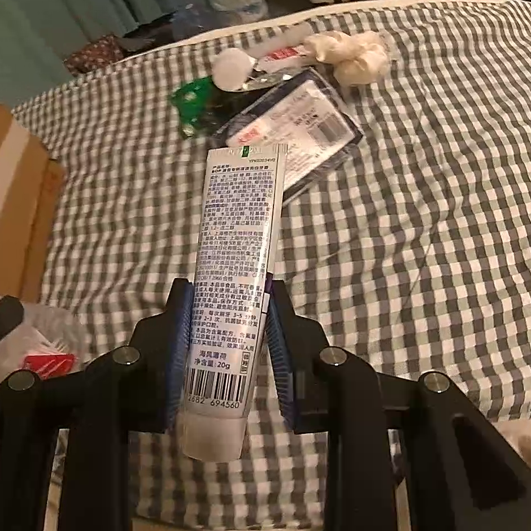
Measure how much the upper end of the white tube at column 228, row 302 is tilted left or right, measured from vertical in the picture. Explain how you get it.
Ends: upper column 246, row 139; lower column 209, row 461
Result: right by 7 degrees
